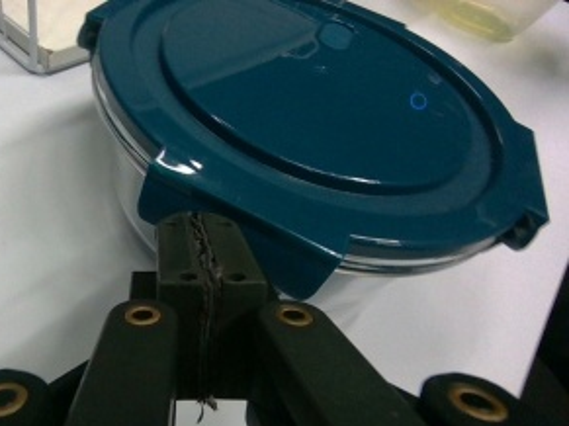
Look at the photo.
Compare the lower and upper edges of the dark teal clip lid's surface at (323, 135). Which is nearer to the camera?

Lower

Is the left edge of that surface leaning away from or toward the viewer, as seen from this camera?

Toward

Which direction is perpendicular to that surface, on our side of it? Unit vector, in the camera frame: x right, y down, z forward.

[0.38, -0.59, -0.71]

